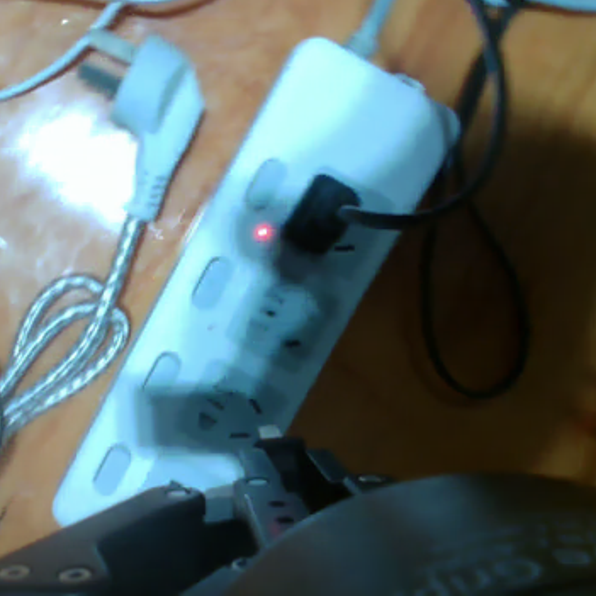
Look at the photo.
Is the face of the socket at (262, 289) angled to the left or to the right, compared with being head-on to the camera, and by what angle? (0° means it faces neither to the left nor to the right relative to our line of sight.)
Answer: 7° right
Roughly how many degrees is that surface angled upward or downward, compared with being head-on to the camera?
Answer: 7° down
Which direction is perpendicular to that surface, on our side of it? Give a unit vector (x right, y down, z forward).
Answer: x=0.16, y=0.13, z=-0.98
